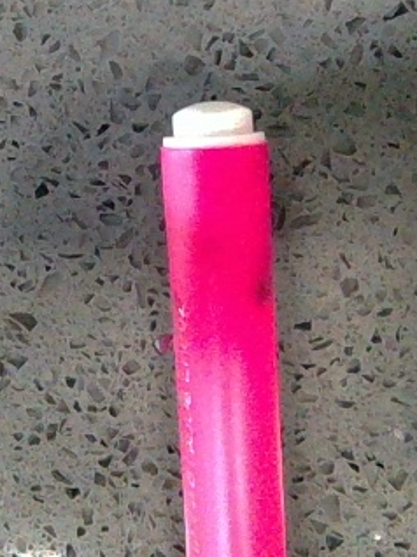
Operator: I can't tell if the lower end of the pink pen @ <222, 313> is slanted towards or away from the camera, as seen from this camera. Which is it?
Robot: Away from the camera.
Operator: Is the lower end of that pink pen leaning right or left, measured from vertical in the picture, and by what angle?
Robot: Right by 3 degrees.
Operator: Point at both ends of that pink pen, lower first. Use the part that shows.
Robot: <233, 556> and <212, 102>
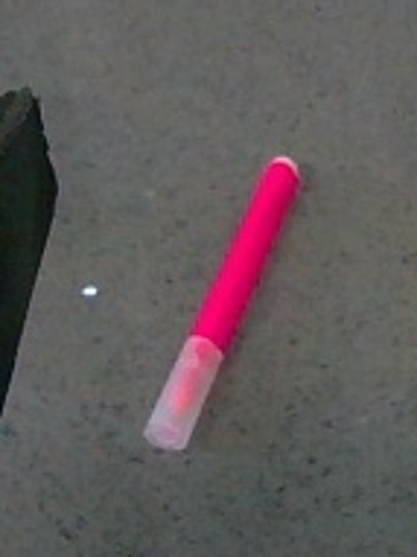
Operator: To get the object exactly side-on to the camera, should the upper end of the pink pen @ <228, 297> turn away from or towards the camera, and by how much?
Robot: Turn it towards the camera by 37 degrees.
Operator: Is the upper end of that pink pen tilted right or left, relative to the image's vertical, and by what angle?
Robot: Right by 24 degrees.
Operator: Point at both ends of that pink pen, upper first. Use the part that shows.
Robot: <290, 159> and <160, 448>
